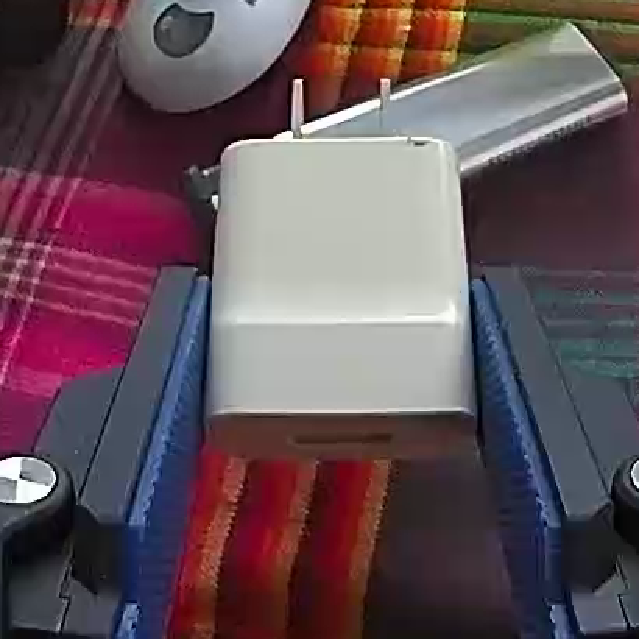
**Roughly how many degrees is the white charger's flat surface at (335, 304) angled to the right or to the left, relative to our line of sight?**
0 degrees

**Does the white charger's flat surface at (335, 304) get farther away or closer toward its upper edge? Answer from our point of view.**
farther away

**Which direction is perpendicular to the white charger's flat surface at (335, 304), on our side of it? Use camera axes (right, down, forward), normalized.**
(-0.02, -0.39, -0.92)

